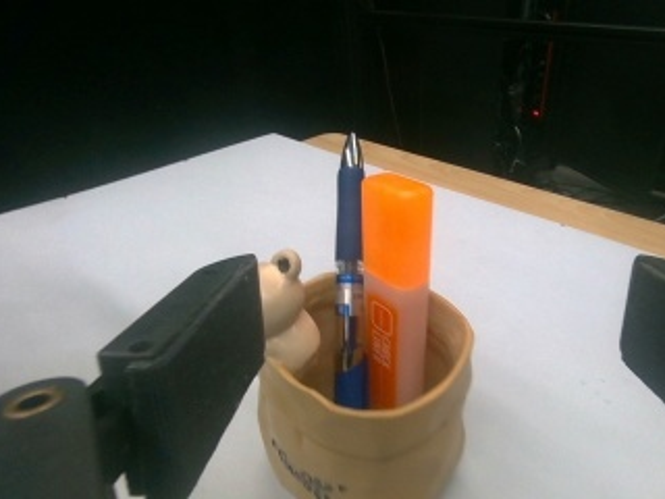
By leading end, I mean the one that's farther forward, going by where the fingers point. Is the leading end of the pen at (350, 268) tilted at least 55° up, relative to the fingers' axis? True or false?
true
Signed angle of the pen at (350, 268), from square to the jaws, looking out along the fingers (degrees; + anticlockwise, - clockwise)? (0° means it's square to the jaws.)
1
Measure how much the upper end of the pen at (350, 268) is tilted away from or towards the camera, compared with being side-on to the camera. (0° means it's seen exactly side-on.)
away from the camera by 4°
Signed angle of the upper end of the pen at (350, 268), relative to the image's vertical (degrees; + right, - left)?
-1
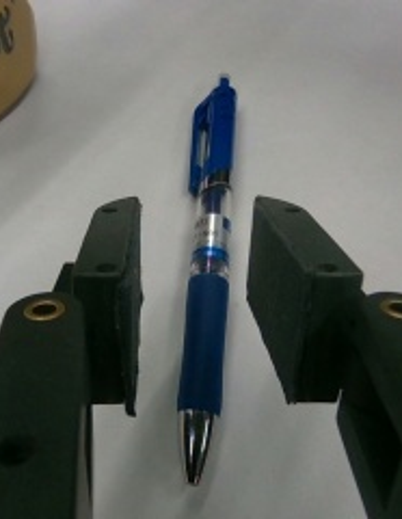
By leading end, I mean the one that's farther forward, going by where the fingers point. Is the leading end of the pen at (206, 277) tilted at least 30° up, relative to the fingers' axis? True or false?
true
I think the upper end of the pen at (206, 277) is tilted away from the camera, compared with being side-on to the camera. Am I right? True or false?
true
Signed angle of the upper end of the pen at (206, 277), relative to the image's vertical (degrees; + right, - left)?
3
